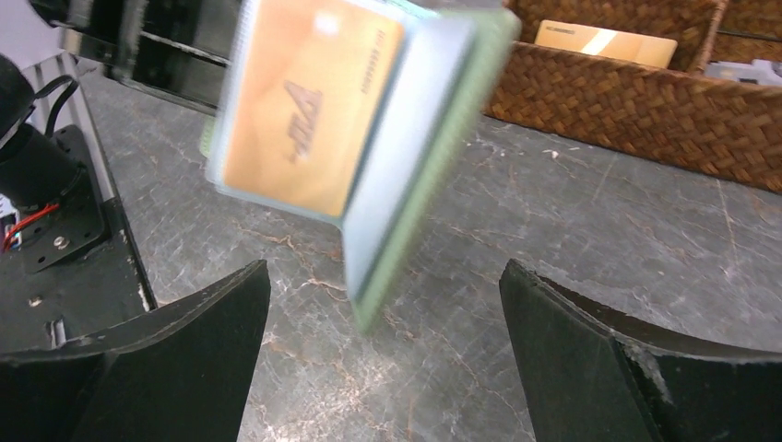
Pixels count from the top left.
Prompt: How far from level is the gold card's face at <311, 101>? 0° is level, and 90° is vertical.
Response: 55°.

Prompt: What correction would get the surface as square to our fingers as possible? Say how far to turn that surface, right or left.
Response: Turn it 4° left.

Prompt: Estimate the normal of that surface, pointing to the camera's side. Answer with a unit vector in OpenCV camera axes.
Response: x=0.06, y=0.33, z=-0.94

